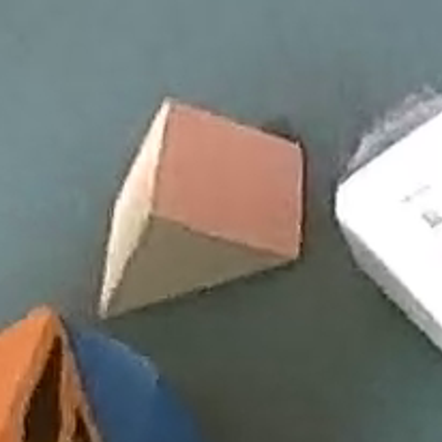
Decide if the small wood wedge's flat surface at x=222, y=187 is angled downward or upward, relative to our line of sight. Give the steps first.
Normal (right, down, forward): [0.36, -0.66, -0.66]
Result: up
